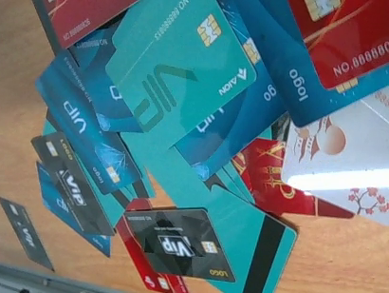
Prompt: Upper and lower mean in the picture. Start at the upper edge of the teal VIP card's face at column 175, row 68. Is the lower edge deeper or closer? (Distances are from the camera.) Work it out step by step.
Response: Normal (right, down, forward): x=-0.67, y=0.35, z=-0.65
Result: deeper

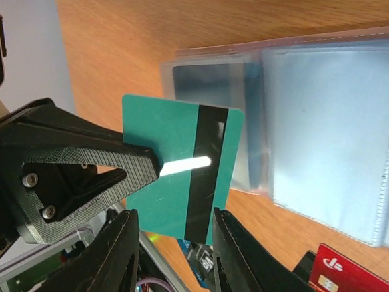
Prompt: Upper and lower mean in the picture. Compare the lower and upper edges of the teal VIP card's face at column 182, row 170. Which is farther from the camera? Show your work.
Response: Normal (right, down, forward): x=-0.16, y=0.47, z=-0.87
Result: the lower edge

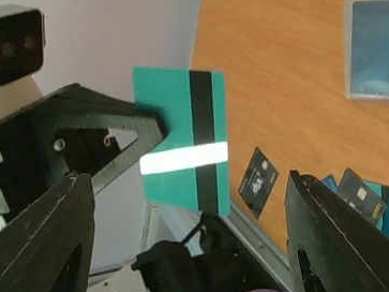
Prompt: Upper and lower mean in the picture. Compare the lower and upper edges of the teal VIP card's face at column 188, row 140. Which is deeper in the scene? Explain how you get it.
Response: Normal (right, down, forward): x=-0.38, y=0.40, z=-0.83
Result: the lower edge

